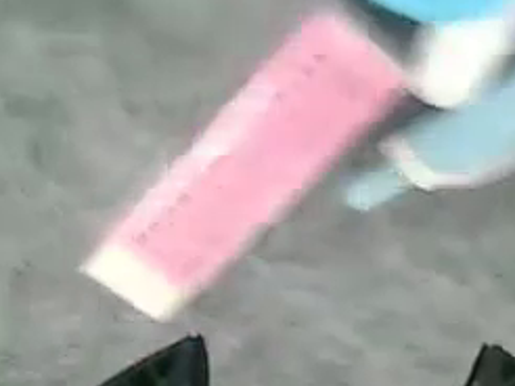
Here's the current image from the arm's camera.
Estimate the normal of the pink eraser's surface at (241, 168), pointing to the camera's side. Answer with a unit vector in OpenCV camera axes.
(-0.06, 0.45, -0.89)
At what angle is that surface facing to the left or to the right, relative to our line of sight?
4 deg left
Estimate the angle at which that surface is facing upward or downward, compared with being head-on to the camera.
25 deg down
